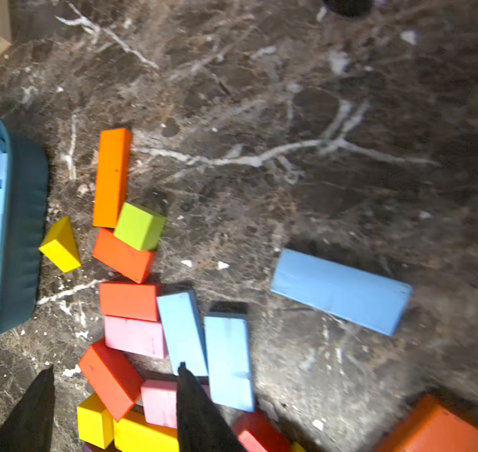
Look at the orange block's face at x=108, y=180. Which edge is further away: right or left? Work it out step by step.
Normal (right, down, forward): [-0.14, -0.03, -0.99]
Result: left
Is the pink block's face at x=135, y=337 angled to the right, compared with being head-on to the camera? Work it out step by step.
Normal (right, down, forward): [-0.14, -0.03, -0.99]
Result: no
